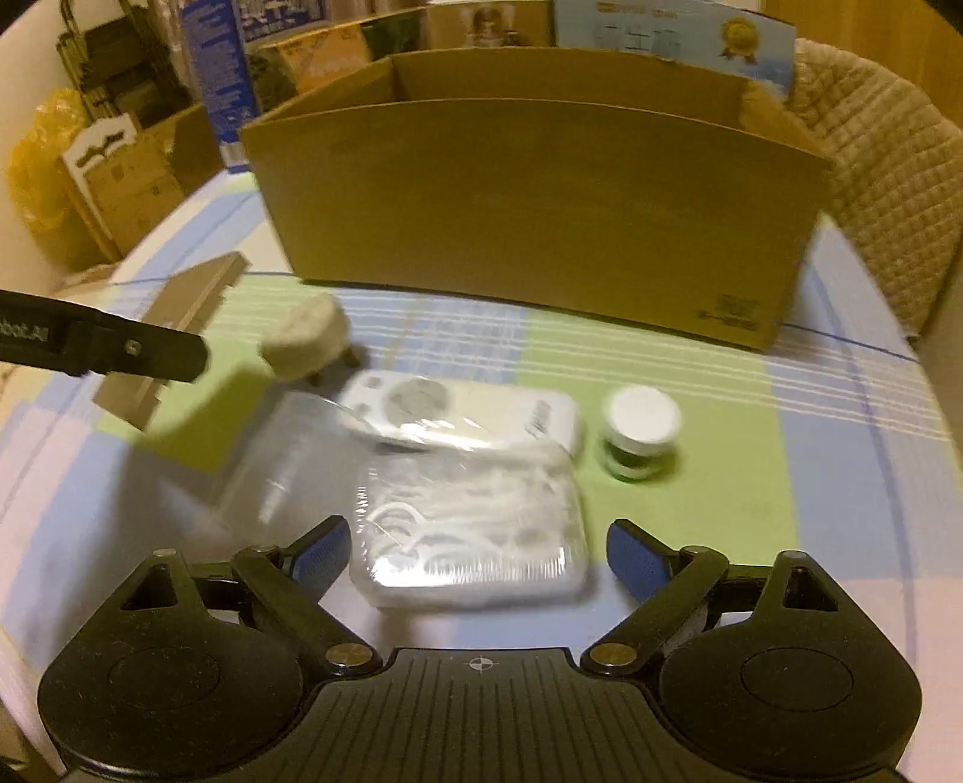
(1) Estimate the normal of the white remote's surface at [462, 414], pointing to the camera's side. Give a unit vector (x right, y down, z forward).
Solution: x=-0.07, y=-0.65, z=-0.76
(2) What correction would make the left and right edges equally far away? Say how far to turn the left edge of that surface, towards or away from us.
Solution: Turn it 7° towards us.
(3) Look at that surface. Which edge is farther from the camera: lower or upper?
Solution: Upper.
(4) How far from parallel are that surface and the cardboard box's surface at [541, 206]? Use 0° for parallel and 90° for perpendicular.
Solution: 87°.
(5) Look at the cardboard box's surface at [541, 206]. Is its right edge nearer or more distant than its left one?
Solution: Nearer.
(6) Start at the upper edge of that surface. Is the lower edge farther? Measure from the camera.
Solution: Yes.
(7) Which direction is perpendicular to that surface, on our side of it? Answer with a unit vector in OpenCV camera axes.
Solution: x=-0.30, y=0.77, z=-0.57
